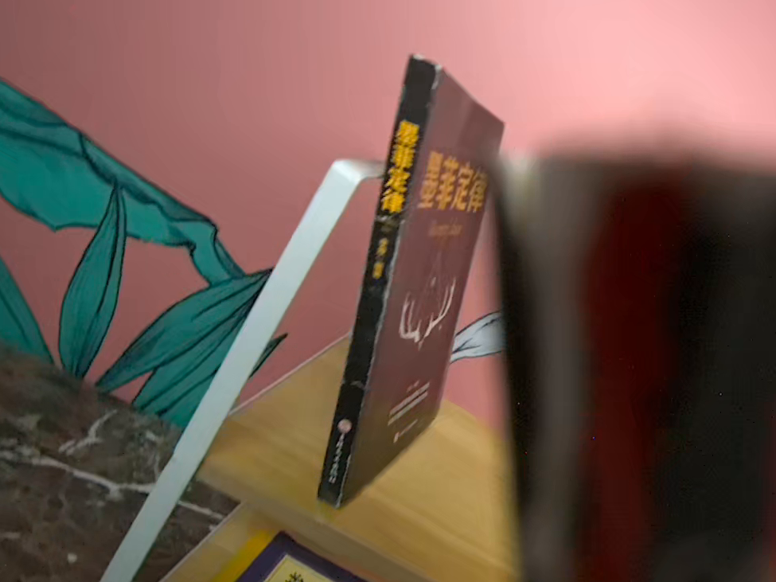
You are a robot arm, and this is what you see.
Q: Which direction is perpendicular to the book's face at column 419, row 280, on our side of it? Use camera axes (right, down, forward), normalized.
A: x=0.88, y=0.30, z=-0.37
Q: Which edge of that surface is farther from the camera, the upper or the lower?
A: the lower edge
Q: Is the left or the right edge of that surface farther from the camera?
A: the right edge
